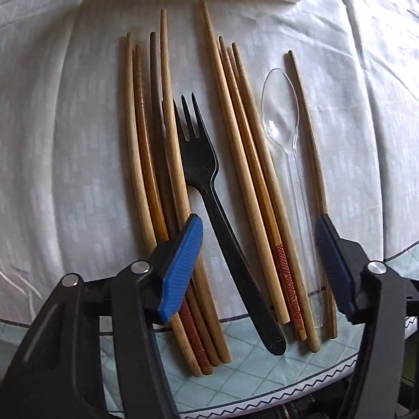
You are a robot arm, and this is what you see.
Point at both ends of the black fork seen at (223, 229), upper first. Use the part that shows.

(179, 97) and (278, 355)

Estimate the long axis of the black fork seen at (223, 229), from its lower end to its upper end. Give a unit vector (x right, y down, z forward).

[-0.34, -0.94, -0.09]

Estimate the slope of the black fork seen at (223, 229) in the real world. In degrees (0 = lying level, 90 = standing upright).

1°

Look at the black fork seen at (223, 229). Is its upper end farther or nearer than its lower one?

Nearer

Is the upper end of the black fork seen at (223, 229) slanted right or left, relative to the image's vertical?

Left

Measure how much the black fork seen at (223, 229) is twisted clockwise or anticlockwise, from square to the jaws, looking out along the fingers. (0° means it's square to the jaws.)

Anticlockwise by 21°

